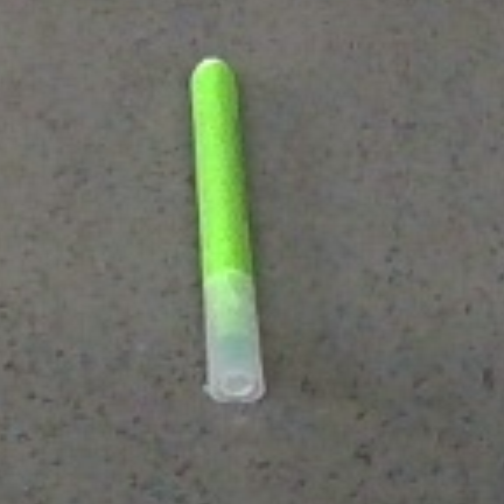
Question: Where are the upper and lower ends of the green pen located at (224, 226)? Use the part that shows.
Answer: (211, 60) and (237, 401)

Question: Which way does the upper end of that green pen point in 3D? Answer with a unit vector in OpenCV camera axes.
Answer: [-0.07, -0.75, 0.65]

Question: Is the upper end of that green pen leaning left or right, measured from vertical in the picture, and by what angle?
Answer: left by 4°

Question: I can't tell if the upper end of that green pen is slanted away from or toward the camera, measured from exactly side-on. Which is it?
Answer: away from the camera

